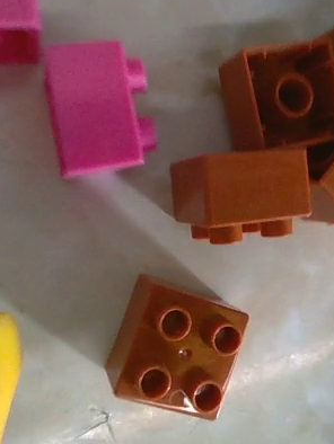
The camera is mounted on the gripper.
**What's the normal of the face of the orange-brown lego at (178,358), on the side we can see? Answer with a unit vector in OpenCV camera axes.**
[0.23, -0.02, -0.97]

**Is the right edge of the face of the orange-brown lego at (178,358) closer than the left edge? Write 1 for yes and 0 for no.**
0

